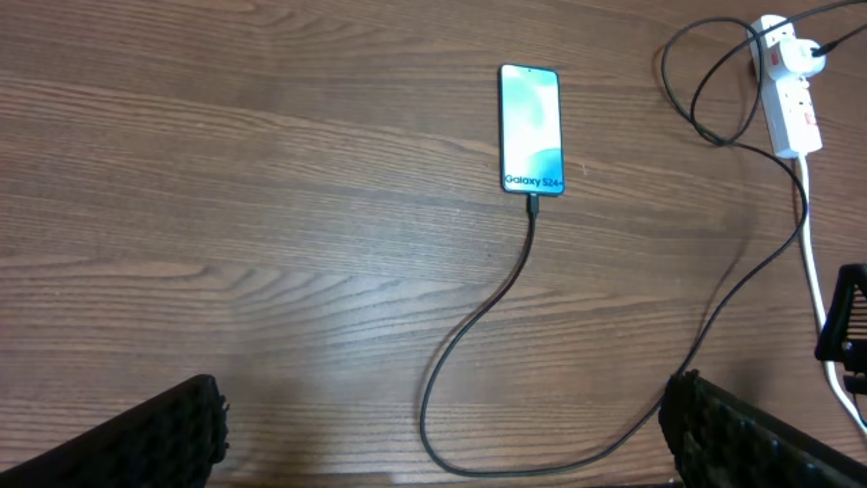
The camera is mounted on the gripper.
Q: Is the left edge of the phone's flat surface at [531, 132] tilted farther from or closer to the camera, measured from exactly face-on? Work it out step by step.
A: Normal (right, down, forward): [0.23, -0.17, -0.96]
Result: Closer
